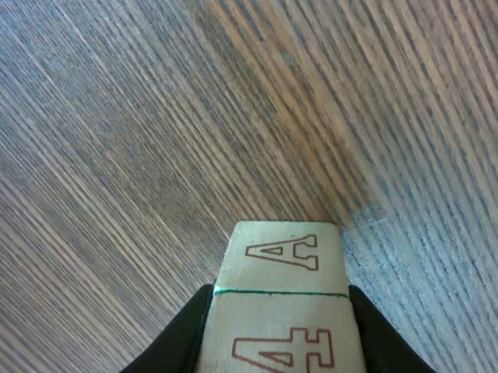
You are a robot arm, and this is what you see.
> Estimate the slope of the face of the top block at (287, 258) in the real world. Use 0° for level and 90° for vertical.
87 deg
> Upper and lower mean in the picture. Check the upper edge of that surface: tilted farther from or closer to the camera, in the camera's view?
farther from the camera
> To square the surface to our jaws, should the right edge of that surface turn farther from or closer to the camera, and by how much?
0 deg
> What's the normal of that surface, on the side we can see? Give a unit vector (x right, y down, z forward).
[-0.03, -0.89, -0.46]
